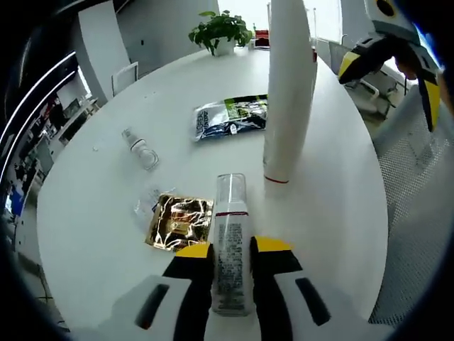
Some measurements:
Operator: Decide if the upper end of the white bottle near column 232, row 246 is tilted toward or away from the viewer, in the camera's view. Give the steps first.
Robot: Ends: upper column 230, row 174; lower column 233, row 316
Axis, lower to upper (right, down, forward): (-0.01, -0.77, 0.64)
Result: Away
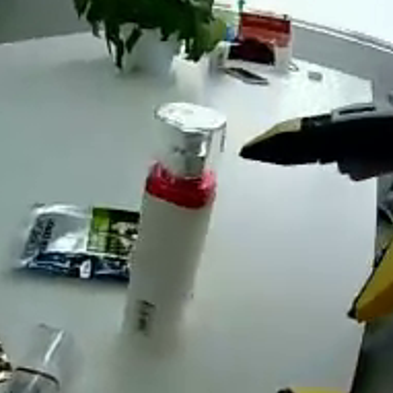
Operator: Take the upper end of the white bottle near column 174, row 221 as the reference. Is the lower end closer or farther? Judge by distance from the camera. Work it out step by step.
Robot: Ends: lower column 148, row 338; upper column 192, row 104
Axis, upper to lower (right, down, forward): (-0.18, 0.91, 0.38)
Result: Farther
